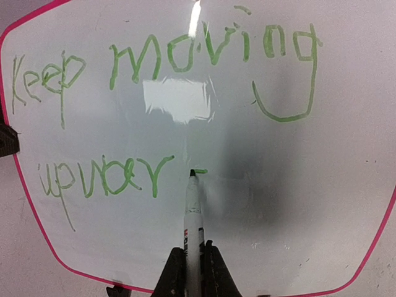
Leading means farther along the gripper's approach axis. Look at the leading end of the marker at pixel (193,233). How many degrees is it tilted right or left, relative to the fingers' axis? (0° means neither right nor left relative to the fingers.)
1 degree left
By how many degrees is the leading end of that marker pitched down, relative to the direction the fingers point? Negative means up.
-2
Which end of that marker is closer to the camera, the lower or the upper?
lower
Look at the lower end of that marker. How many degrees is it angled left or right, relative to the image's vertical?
1 degree right
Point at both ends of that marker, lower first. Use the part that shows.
(195,296) and (192,169)
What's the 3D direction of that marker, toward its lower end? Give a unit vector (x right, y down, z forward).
[0.03, 0.48, -0.88]
